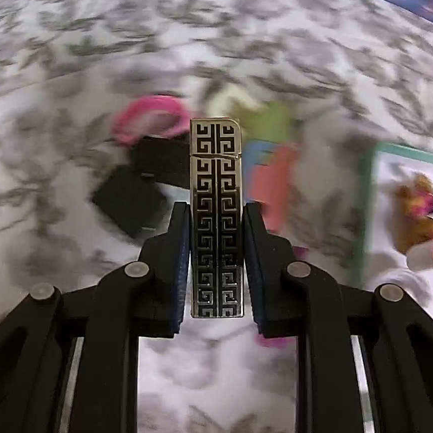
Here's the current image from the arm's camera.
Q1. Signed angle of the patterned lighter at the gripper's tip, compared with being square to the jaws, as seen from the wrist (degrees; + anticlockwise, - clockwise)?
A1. 1

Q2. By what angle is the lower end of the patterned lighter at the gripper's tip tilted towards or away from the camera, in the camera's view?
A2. Towards the camera by 1°.

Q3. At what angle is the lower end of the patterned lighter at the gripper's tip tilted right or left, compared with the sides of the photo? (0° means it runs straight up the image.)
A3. Right by 1°.

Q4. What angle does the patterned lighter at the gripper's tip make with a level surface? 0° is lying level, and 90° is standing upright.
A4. 10°.

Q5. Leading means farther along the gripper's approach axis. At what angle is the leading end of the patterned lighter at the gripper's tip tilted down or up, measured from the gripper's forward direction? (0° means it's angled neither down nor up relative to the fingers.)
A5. Up by 57°.

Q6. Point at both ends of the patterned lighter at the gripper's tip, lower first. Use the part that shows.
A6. [217, 318] and [216, 117]

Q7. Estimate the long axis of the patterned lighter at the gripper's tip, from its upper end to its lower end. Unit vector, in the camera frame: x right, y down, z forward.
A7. (0.01, 1.00, -0.03)

